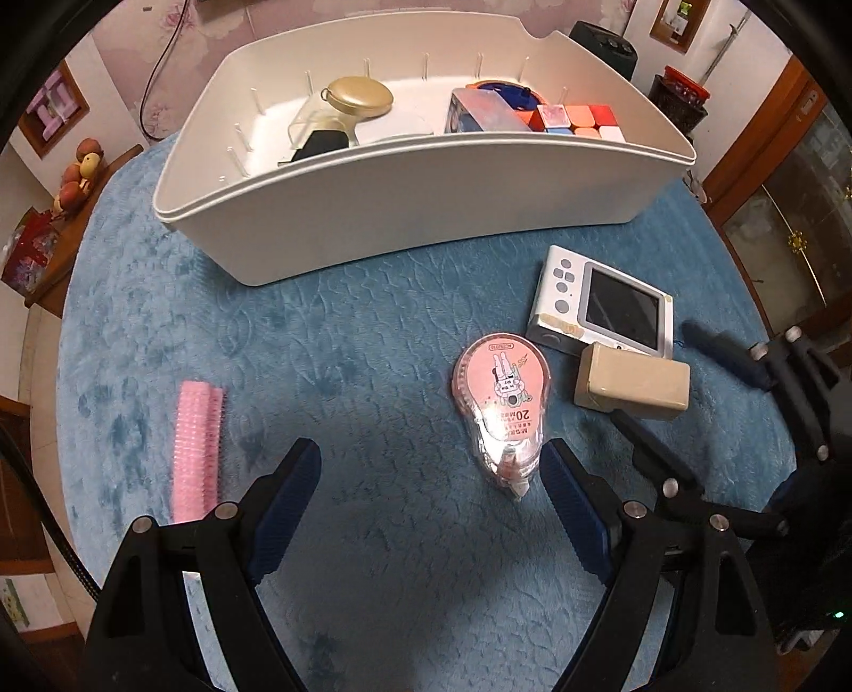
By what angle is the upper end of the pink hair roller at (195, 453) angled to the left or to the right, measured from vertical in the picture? Right by 3°
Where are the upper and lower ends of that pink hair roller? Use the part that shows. (202, 381) and (195, 526)
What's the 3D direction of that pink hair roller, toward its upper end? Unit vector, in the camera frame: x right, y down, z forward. [-0.02, -0.93, 0.36]
